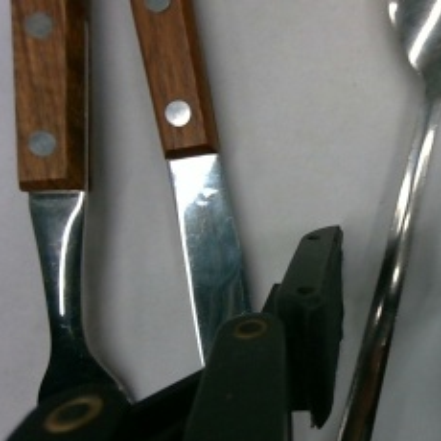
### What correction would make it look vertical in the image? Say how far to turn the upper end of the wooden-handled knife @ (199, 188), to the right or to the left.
turn it 11 degrees to the right

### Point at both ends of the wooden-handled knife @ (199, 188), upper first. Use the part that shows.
(162, 0) and (233, 353)

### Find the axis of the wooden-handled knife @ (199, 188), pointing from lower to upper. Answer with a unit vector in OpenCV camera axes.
[-0.18, -0.98, -0.06]

